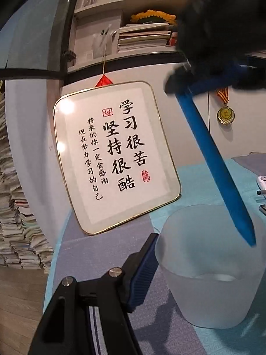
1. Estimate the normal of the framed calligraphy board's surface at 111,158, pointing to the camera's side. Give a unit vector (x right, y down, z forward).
x=0.17, y=-0.11, z=-0.98
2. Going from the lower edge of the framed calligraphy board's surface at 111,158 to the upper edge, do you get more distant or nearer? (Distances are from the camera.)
More distant.
